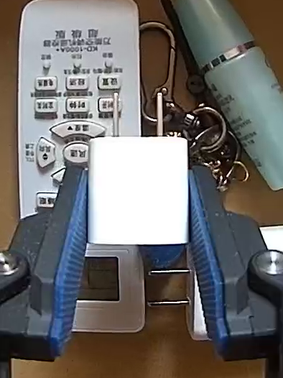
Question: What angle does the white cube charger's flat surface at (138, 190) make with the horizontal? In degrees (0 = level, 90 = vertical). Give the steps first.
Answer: Normal (right, down, forward): x=0.01, y=-0.18, z=-0.98
Up: x=0.02, y=0.04, z=-1.00
Result: 13°

